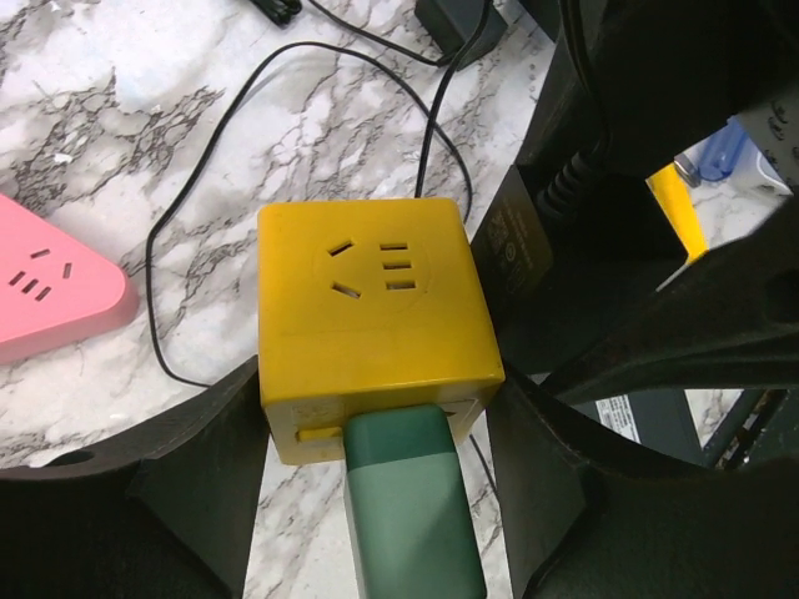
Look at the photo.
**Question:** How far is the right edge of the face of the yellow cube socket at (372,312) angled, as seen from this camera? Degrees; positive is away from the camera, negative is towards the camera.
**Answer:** 5

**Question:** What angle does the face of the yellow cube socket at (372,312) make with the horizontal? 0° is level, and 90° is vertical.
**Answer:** 26°

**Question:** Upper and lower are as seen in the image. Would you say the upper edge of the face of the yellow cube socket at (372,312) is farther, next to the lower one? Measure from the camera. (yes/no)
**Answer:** yes

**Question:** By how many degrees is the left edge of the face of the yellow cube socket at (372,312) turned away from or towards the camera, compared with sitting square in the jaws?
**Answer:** 7° towards

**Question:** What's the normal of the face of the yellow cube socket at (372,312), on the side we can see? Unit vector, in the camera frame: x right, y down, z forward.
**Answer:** x=0.12, y=-0.54, z=-0.83

